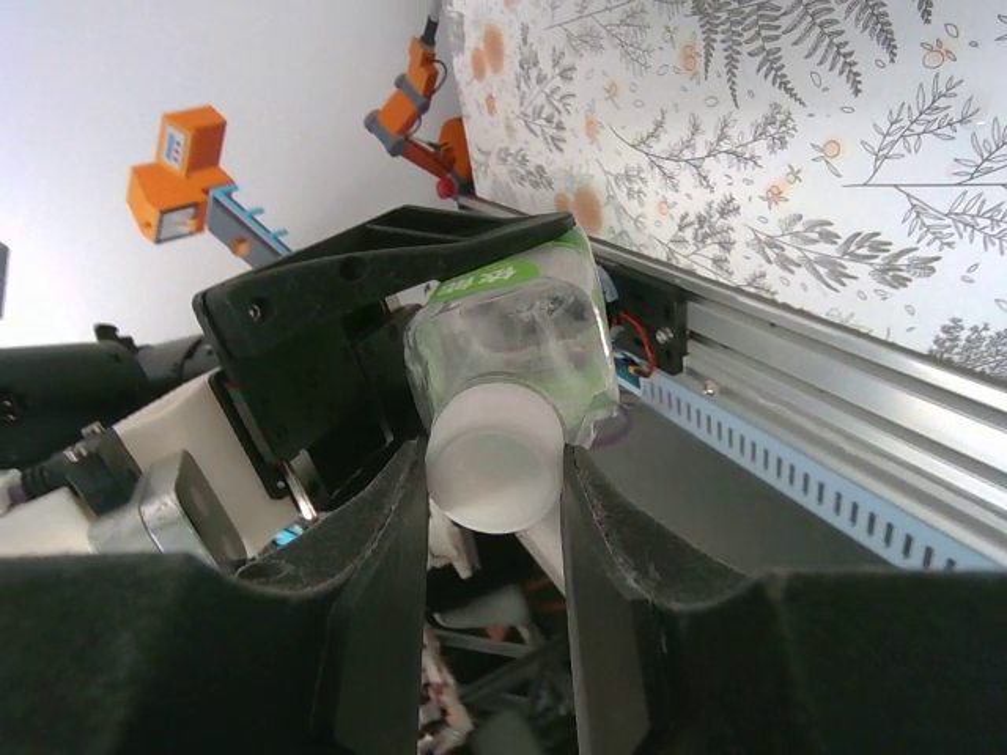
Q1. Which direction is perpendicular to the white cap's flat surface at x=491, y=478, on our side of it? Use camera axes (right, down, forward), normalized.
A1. x=-0.07, y=0.30, z=-0.95

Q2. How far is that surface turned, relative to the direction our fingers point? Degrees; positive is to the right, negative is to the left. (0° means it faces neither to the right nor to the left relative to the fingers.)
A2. -4

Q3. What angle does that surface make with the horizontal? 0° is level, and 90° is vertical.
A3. 62°

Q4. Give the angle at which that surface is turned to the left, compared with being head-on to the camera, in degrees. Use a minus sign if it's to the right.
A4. 5

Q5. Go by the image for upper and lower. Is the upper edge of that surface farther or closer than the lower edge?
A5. closer

